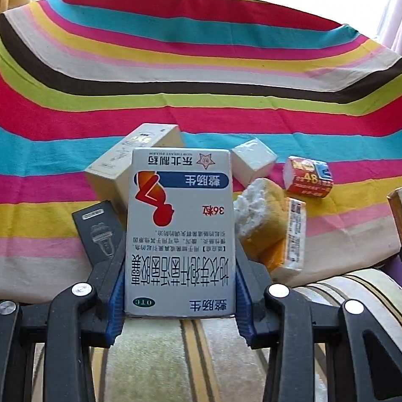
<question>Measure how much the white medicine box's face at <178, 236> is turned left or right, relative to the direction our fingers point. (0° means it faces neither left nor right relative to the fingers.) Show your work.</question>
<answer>Normal (right, down, forward): (0.13, -0.20, -0.97)
Fingers: (-0.09, -0.37, 0.92)
Result: 2 degrees right.</answer>
